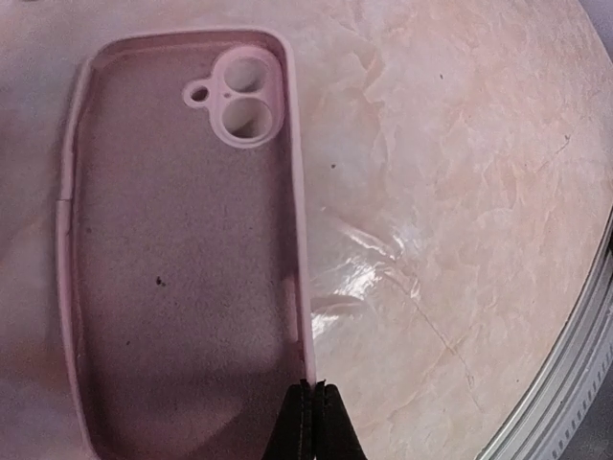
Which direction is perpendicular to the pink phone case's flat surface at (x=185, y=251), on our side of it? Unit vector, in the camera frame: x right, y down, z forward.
x=0.28, y=-0.02, z=-0.96
